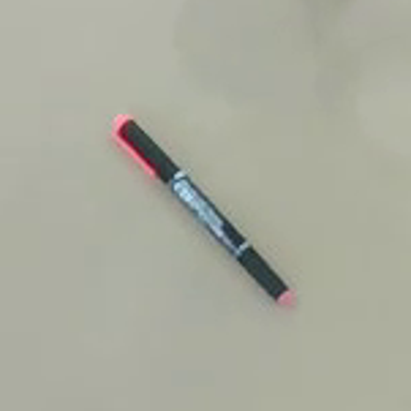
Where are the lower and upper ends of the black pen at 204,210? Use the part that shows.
290,302 and 116,119
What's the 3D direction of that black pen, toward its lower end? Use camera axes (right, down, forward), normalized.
(0.67, 0.70, -0.24)
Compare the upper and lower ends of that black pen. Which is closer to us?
Lower.
